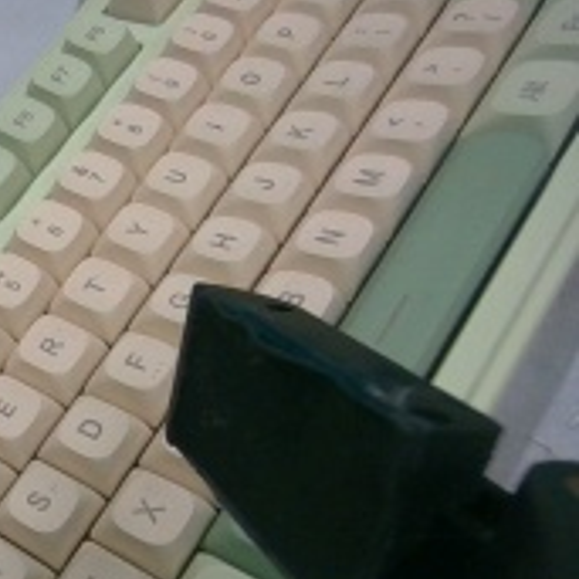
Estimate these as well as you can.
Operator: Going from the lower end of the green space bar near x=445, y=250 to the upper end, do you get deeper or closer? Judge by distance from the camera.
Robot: deeper
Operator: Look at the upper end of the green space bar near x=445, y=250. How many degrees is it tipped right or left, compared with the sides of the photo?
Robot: right by 32 degrees
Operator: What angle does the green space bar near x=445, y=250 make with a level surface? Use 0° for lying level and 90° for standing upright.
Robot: 0 degrees
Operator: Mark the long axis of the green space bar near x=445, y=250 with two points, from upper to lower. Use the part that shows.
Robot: x=521, y=130 and x=379, y=356
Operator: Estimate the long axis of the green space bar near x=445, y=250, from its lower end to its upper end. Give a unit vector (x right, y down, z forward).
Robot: (0.40, -0.69, 0.60)
